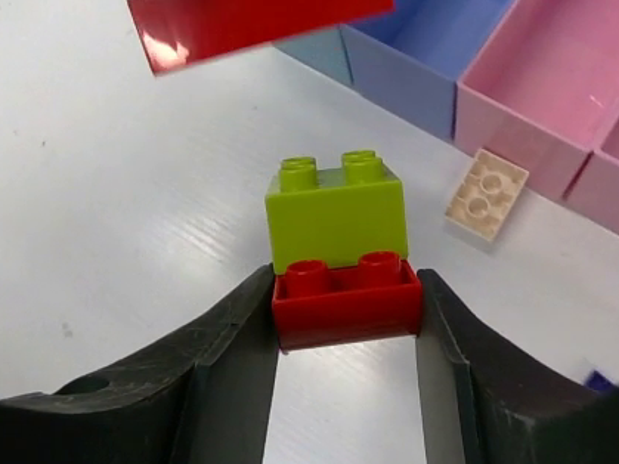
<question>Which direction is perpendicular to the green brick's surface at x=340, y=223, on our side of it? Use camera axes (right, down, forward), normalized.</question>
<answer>(-0.03, 0.16, -0.99)</answer>
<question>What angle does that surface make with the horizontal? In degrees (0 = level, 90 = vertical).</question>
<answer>28 degrees</answer>
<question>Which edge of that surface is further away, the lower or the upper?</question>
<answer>lower</answer>
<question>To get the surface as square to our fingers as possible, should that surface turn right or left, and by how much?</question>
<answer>turn it left by 7 degrees</answer>
